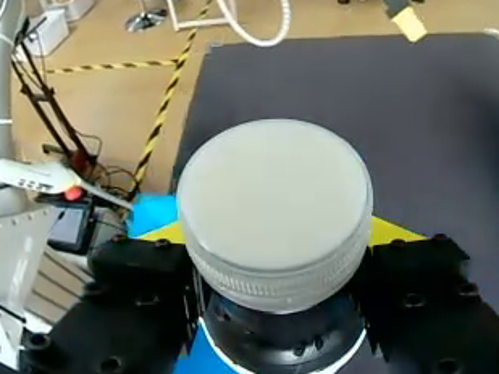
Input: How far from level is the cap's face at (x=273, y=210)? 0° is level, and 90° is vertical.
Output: 7 degrees
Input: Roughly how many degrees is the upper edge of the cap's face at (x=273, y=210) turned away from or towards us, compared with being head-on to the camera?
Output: 22 degrees away from us
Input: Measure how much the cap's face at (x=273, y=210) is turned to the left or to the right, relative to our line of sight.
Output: 6 degrees to the left
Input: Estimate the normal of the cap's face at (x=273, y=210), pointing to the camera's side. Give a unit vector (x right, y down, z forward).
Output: (-0.15, -0.44, -0.89)
